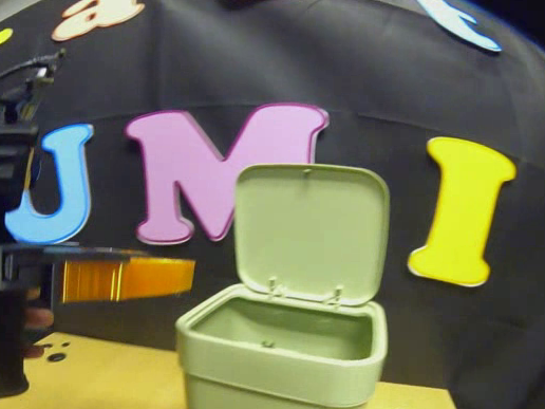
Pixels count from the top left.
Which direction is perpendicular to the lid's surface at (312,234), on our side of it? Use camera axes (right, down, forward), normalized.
[-0.31, 0.09, -0.95]

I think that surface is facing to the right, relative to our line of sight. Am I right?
No

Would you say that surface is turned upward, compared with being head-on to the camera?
No

